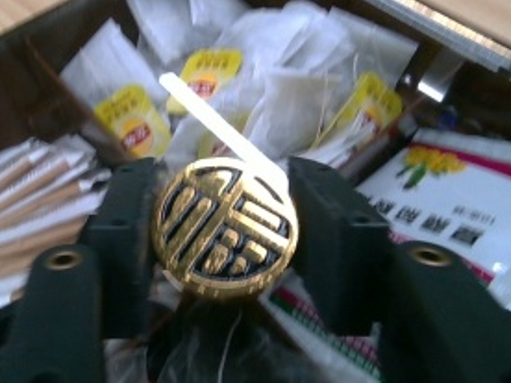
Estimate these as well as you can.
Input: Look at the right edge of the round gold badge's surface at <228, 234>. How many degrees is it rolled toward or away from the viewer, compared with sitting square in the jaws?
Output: toward the viewer by 6 degrees
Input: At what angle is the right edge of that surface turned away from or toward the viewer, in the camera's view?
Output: 0 degrees
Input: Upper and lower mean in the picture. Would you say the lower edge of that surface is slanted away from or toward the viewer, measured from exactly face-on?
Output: toward the viewer
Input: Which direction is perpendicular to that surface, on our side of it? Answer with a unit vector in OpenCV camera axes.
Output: x=0.06, y=-0.42, z=-0.91
